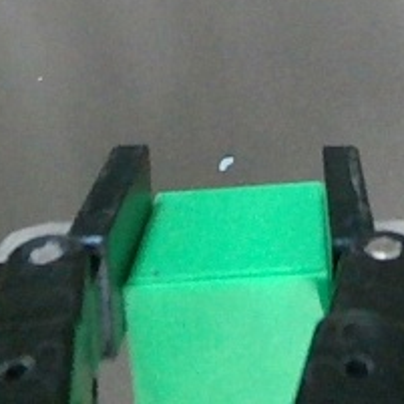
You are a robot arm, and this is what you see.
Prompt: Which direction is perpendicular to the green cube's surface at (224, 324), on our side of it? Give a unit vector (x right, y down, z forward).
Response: [-0.09, 0.44, -0.89]

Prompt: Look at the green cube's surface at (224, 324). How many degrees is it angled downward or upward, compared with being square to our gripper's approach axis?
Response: 2° down.

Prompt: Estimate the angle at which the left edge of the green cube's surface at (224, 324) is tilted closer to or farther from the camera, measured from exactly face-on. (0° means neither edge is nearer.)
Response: 4° farther.

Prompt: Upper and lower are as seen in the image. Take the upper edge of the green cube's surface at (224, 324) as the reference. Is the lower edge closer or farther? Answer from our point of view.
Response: Farther.

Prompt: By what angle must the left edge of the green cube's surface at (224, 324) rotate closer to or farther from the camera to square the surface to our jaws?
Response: Turn it 1° farther from the camera.

